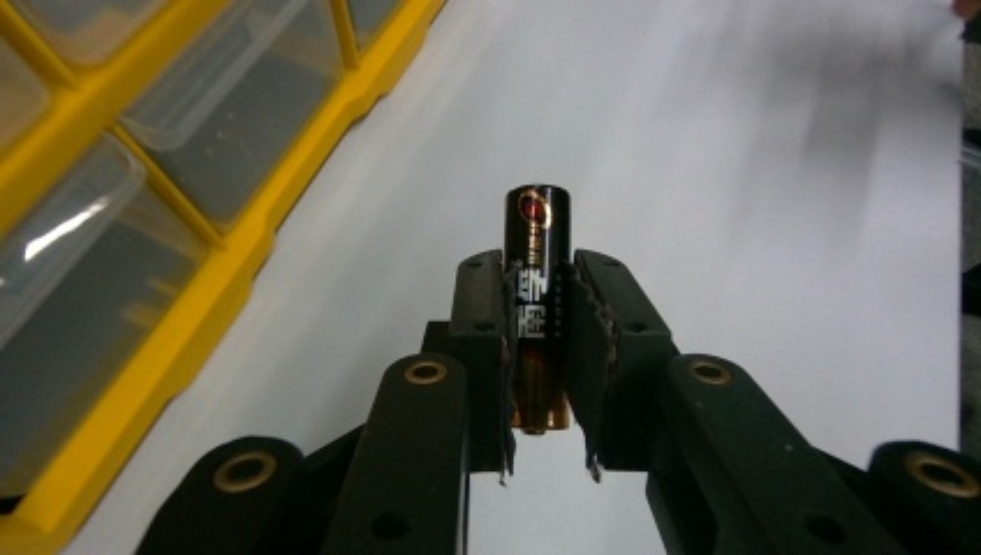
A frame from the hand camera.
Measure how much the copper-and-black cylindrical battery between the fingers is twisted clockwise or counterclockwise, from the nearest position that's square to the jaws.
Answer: CCW by 1°
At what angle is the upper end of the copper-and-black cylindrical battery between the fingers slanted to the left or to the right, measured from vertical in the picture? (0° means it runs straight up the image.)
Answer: left by 1°
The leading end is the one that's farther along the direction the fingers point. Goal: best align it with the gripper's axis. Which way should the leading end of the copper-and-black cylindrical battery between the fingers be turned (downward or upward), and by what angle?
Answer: turn it down by 70°
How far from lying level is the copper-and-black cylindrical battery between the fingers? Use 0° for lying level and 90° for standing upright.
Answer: 22°
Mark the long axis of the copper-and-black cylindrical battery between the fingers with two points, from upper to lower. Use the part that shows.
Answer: [536, 185] and [541, 433]
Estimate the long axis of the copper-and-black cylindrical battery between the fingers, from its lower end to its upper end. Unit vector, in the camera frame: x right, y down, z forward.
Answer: x=-0.02, y=-1.00, z=0.03
